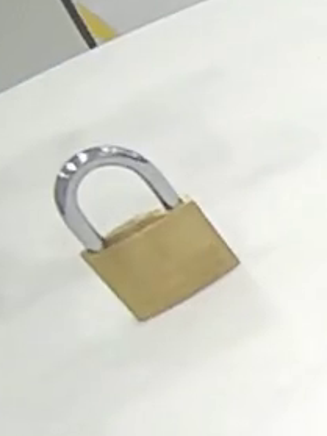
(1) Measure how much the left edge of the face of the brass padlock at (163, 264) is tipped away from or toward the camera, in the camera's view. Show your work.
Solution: Normal (right, down, forward): [0.12, 0.34, -0.93]
Result: Toward by 7 degrees
